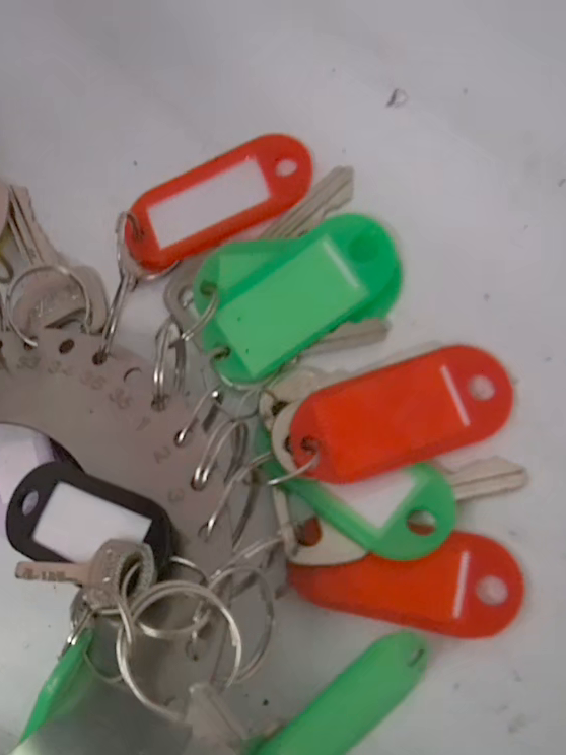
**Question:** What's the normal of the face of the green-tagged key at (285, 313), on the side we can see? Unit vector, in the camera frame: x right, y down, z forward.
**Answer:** (-0.02, -0.32, -0.95)

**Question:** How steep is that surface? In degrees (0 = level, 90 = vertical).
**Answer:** 4 degrees.

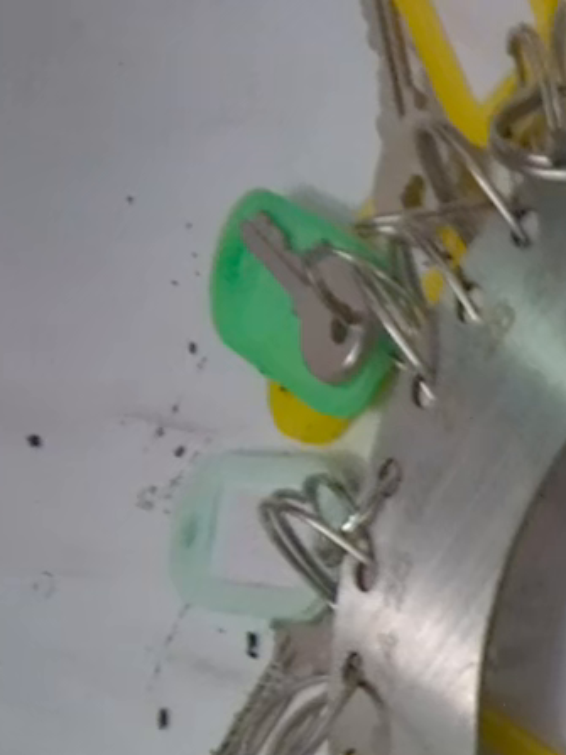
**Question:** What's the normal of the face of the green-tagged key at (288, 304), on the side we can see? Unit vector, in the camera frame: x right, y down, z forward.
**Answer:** (-0.91, -0.24, -0.33)

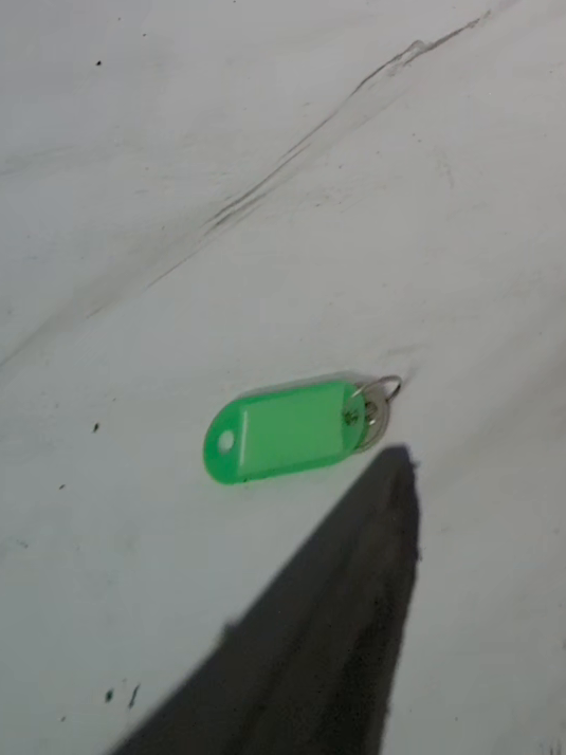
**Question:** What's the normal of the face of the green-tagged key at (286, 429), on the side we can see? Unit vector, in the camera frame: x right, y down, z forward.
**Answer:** (-0.46, -0.18, -0.87)

